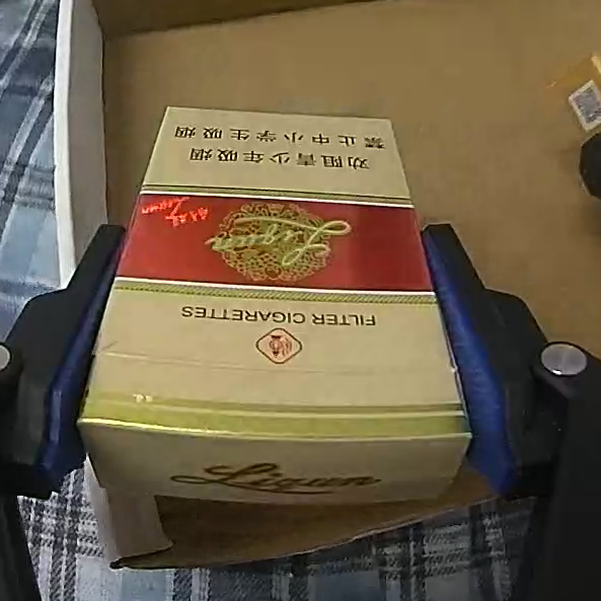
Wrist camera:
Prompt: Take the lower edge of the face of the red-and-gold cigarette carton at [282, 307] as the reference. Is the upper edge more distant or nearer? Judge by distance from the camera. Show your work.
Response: Normal (right, down, forward): x=0.10, y=-0.65, z=-0.76
Result: more distant

